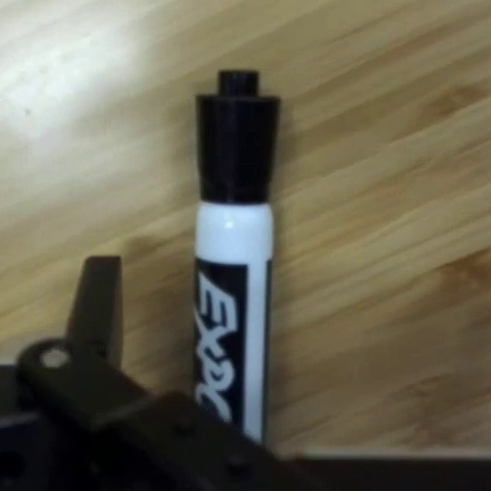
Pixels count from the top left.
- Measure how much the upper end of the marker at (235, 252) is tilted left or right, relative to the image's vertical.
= right by 1 degree
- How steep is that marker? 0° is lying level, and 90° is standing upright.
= 3 degrees
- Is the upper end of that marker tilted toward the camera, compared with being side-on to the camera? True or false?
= true
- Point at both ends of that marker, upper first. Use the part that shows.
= (238, 71) and (231, 441)
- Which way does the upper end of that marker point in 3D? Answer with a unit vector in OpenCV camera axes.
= (0.02, -0.98, -0.18)
